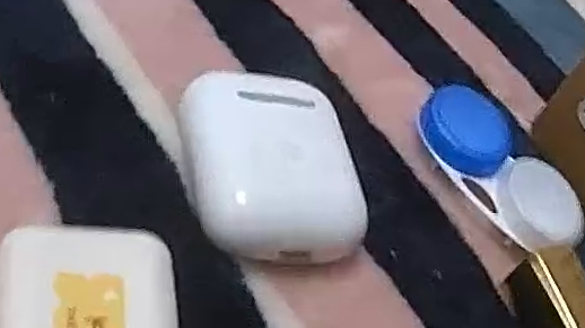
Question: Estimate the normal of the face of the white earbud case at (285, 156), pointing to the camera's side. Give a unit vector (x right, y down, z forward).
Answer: x=0.38, y=-0.59, z=-0.72

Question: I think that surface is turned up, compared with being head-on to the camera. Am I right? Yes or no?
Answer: yes

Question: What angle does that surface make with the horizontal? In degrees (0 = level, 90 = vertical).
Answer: 4 degrees

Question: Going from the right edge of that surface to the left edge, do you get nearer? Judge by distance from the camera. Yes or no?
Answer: yes

